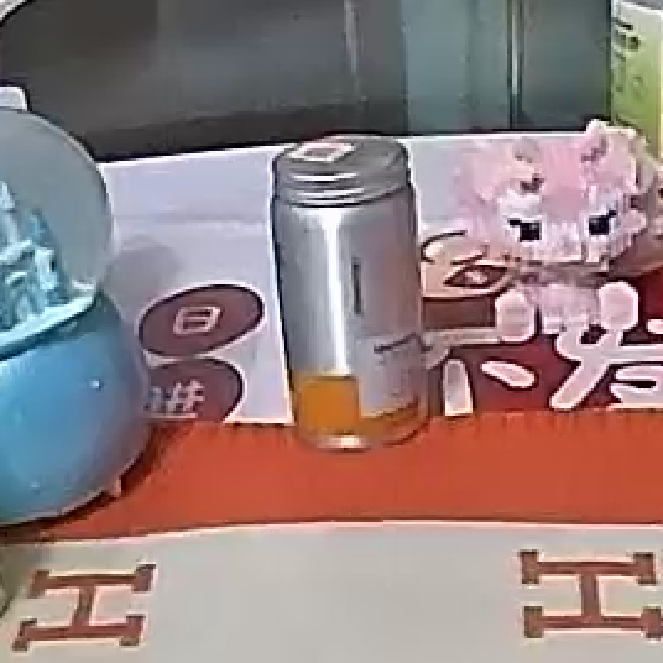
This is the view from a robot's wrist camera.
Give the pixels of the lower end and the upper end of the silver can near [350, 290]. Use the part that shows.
[353, 446] and [348, 134]
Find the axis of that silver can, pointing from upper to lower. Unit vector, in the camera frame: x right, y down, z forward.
[0.04, 0.93, 0.36]
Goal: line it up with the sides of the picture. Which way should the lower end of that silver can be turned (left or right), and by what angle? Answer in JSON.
{"turn": "left", "degrees": 1}
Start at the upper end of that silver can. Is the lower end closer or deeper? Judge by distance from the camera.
deeper
